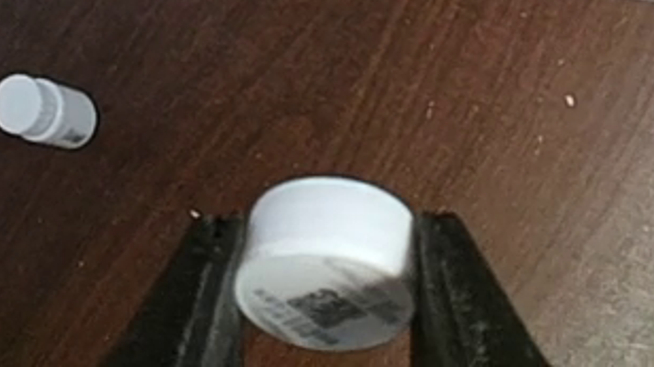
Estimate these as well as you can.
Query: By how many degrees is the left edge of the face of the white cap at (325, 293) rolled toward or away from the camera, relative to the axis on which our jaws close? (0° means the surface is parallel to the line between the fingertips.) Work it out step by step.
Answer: Normal (right, down, forward): x=-0.09, y=0.74, z=-0.67
Line between the fingertips: x=1.00, y=0.01, z=0.00
Result: 5 deg away
